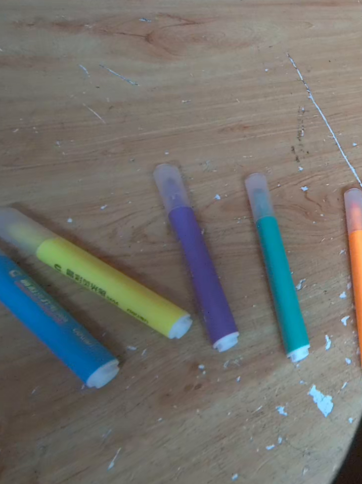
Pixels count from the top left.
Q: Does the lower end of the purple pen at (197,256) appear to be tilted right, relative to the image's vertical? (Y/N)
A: Y
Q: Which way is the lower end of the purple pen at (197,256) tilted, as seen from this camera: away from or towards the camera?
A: Towards.
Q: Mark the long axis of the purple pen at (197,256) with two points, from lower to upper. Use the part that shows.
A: (230,348) and (163,163)
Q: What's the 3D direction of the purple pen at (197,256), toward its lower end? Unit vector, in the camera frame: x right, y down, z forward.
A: (0.30, 0.85, -0.43)
